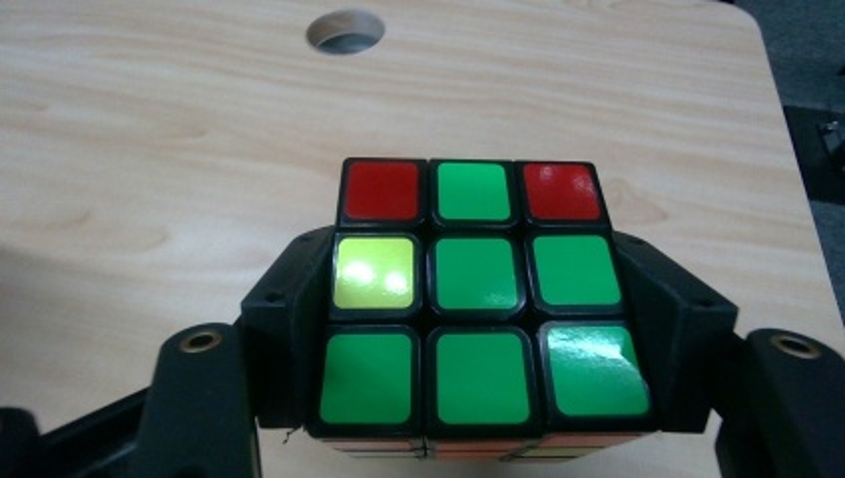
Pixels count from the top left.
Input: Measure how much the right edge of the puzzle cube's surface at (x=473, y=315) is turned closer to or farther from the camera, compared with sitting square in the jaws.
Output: Closer to the camera by 2°
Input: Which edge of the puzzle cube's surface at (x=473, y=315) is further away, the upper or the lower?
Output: The upper edge
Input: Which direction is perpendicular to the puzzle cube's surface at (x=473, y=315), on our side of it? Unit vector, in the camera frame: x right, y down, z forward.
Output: x=-0.02, y=-0.53, z=-0.85
